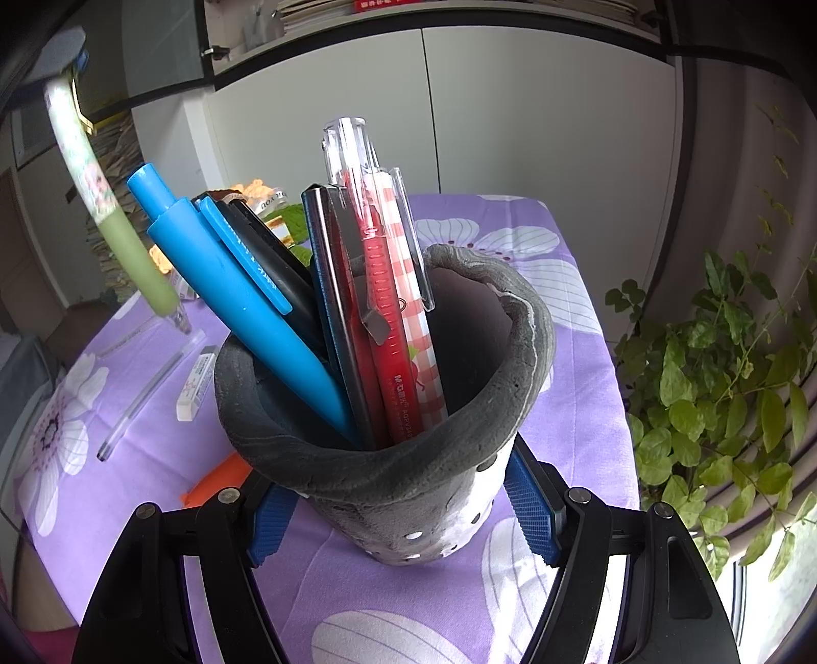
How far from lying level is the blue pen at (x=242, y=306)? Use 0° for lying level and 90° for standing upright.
73°
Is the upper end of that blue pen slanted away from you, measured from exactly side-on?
no
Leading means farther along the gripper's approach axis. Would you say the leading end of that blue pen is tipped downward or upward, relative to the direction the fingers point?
down
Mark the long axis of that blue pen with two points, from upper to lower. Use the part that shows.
(x=138, y=170) and (x=365, y=432)
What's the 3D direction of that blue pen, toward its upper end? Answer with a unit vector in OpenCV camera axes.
[-0.40, -0.68, -0.62]
